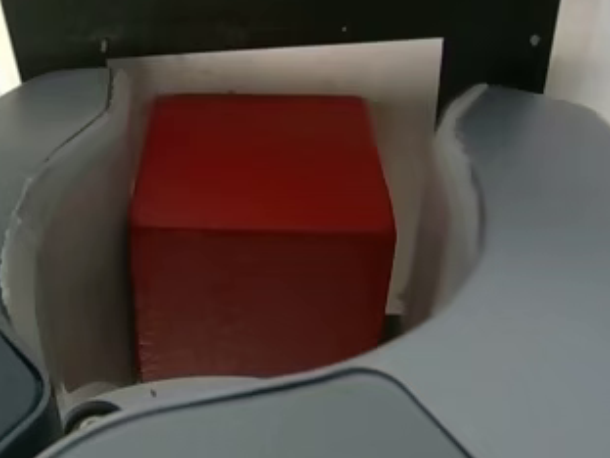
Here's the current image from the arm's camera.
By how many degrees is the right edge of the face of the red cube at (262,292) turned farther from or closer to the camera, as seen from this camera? 0 degrees.
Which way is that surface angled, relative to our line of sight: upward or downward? Downward.
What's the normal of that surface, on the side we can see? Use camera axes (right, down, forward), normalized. [0.05, 0.55, -0.83]
